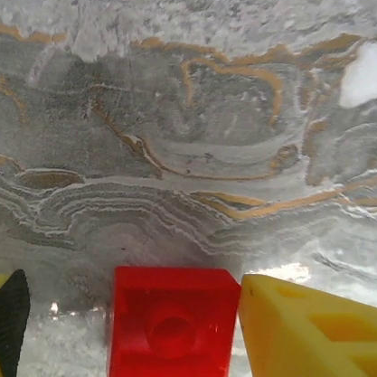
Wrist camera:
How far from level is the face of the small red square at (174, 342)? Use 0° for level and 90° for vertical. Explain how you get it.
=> Normal (right, down, forward): (0.26, 0.26, -0.93)
Up: (0.27, 0.24, -0.93)
Result: 1 deg
